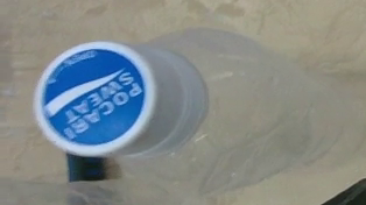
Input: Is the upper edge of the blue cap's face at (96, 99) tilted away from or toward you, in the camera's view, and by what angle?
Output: Away by 6°
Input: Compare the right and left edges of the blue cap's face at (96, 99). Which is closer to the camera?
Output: Right
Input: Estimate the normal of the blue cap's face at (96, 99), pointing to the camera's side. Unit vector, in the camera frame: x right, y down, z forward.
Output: [-0.44, -0.08, -0.89]
